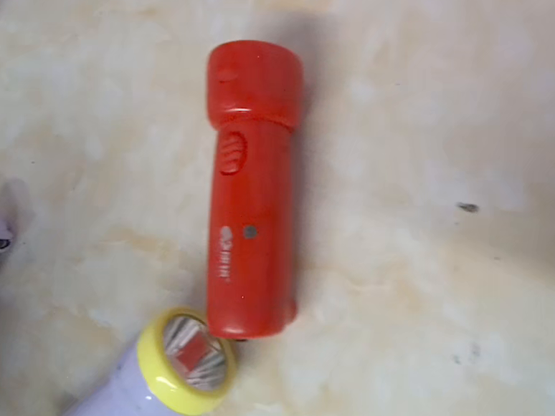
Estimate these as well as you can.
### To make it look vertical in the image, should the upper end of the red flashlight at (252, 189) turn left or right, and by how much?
turn it left by 1 degree

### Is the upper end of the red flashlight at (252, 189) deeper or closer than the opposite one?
deeper

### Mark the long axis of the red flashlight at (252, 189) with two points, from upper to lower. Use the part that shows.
(255, 41) and (249, 338)

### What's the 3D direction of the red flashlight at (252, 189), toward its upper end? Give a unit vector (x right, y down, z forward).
x=0.01, y=-0.99, z=0.11

